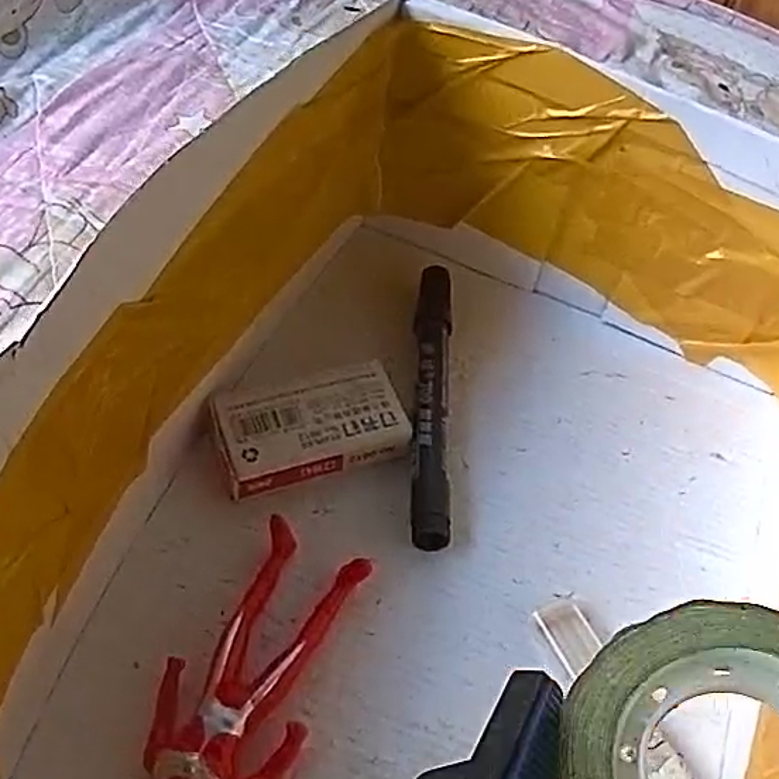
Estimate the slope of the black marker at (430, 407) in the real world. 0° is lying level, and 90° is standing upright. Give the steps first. Ends: lower (431, 549); upper (436, 265)
Axis, upper to lower (right, down, forward): x=-0.04, y=0.76, z=-0.65
Up: x=0.10, y=-0.65, z=-0.75
Result: 1 deg
